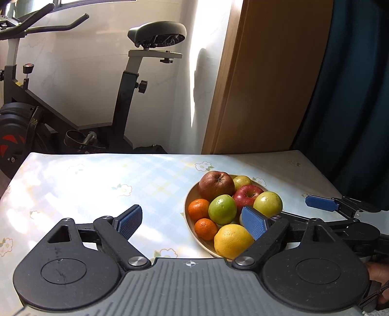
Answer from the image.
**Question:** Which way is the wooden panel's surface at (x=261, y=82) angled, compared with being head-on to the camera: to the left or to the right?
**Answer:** right

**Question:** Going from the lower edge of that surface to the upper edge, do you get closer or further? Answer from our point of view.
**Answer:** closer

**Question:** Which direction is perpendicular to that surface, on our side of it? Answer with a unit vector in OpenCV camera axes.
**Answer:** [0.24, 0.60, -0.76]

